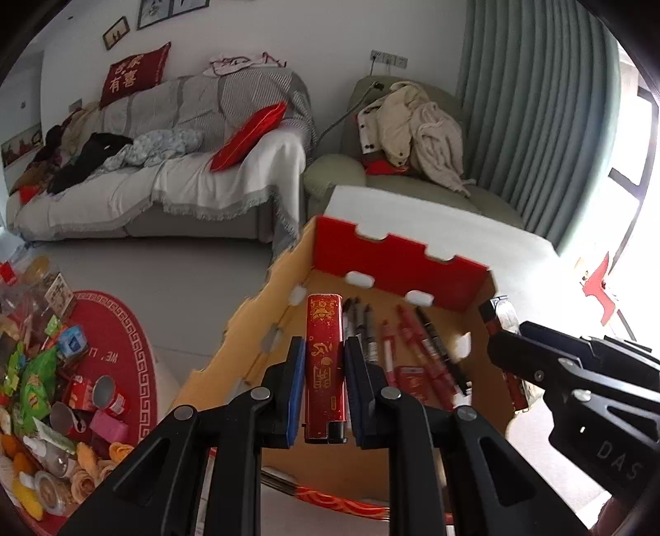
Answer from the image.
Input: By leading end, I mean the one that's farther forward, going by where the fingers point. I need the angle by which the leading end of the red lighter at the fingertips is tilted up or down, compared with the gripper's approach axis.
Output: up by 43°
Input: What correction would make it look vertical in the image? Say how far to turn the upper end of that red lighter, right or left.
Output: 0°
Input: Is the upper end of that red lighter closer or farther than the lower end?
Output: farther
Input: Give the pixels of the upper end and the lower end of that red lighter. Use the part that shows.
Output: x=325, y=294 and x=324, y=443
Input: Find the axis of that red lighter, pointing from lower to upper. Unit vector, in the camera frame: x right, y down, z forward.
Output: (-0.01, -0.82, 0.57)
